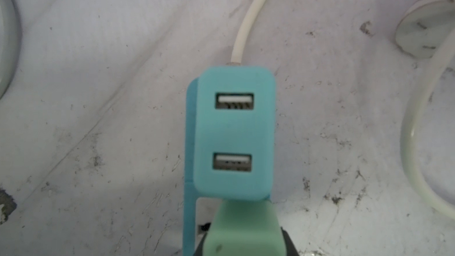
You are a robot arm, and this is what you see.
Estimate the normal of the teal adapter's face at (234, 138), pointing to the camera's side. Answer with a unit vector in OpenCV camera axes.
(-0.16, -0.06, -0.99)
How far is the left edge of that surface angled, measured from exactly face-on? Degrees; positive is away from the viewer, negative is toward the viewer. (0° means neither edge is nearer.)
7
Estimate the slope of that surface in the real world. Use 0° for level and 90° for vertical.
1 degree
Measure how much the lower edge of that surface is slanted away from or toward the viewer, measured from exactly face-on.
Toward by 1 degree
